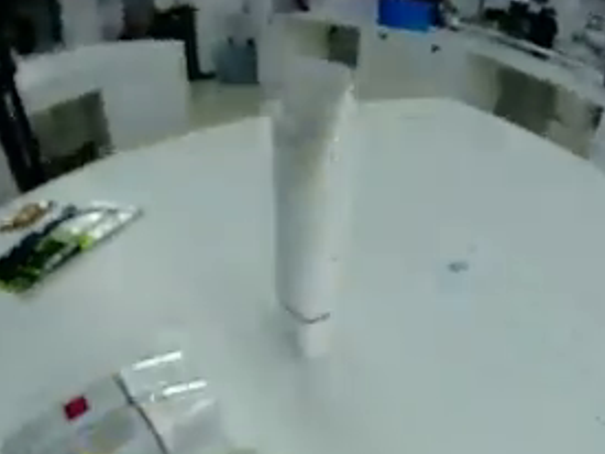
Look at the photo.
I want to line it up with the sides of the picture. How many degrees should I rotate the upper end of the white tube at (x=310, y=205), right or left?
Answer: Turn it 2° left
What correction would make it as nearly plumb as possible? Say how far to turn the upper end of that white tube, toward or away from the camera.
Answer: 0°
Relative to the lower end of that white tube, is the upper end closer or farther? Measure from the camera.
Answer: Closer
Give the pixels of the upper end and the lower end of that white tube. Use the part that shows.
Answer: (x=314, y=58) and (x=305, y=355)
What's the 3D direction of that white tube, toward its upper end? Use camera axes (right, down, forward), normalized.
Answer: [0.02, -0.87, -0.49]
